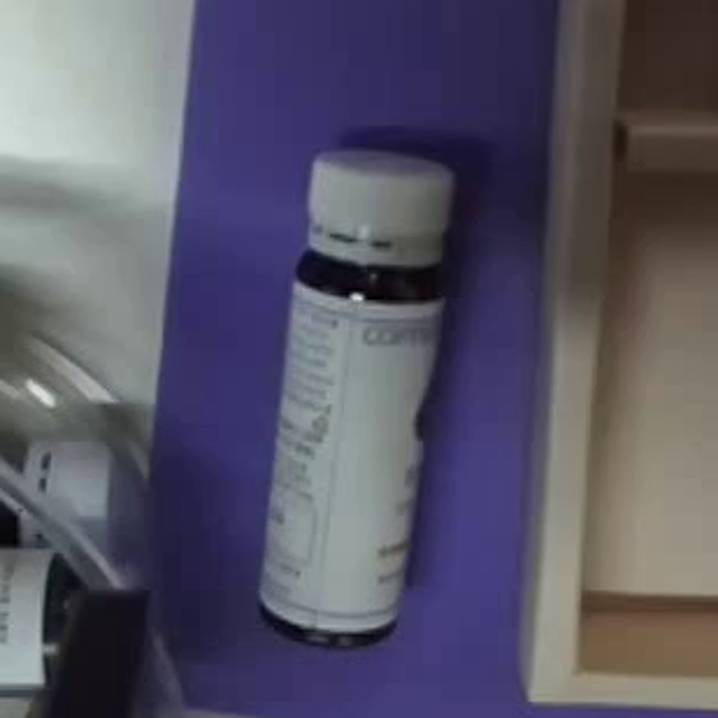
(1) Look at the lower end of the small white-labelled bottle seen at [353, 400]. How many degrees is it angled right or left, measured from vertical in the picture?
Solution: left by 8 deg
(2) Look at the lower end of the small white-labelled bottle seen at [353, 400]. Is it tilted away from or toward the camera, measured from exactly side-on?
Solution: away from the camera
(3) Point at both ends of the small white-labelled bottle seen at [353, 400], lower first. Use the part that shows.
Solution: [319, 645] and [388, 152]
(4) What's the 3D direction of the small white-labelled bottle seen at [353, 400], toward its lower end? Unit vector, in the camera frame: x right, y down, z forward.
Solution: x=-0.13, y=0.96, z=0.26
